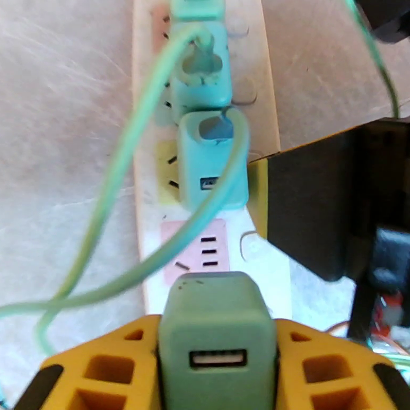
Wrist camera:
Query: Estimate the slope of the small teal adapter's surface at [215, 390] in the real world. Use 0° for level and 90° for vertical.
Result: 2 deg
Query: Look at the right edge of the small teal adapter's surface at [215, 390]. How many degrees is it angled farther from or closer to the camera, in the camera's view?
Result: 1 deg farther
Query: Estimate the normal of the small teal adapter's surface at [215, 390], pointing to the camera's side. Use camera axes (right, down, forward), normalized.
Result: [-0.01, 0.02, -1.00]
